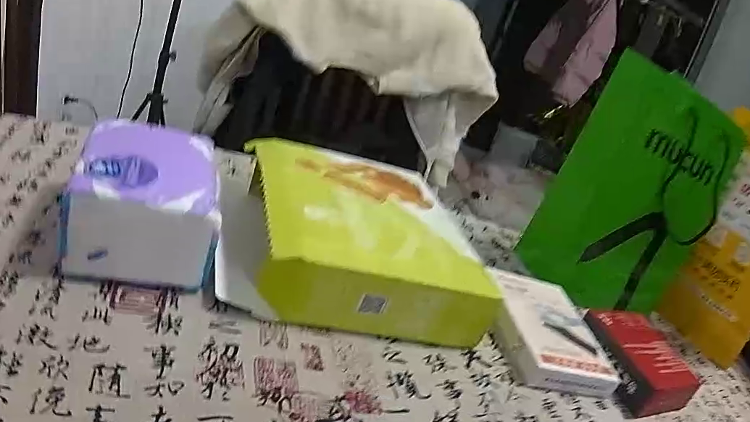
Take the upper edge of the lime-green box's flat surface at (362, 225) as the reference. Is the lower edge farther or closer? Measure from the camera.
Closer
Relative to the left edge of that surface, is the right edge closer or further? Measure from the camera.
Further
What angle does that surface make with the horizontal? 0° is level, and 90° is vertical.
1°
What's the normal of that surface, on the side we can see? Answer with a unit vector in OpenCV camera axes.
x=0.35, y=-0.85, z=-0.40
